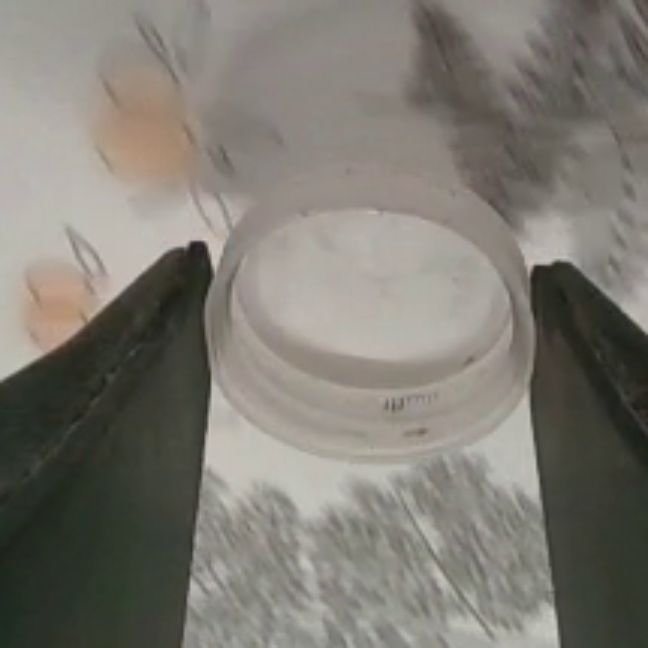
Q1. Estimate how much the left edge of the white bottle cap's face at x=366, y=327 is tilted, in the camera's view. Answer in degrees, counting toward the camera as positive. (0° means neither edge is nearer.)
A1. -1

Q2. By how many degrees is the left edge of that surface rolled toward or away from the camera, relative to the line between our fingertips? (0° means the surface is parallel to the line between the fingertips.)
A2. 0 degrees.

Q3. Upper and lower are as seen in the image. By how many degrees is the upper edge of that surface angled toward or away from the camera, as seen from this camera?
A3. Away from the camera by 7 degrees.

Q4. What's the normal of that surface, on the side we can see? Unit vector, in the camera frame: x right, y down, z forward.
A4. x=-0.06, y=-0.12, z=-0.99

